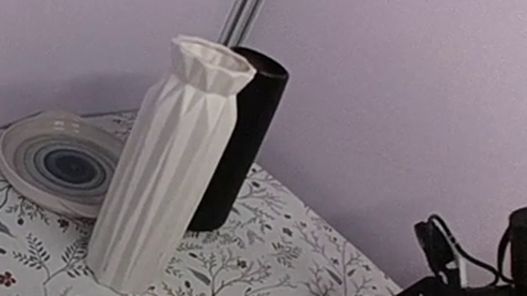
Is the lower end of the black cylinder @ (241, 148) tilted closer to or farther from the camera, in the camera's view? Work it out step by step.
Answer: Ends: lower (204, 236); upper (277, 59)
Axis, upper to lower (right, down, forward): x=-0.38, y=0.85, z=0.37
Result: Farther from the camera.
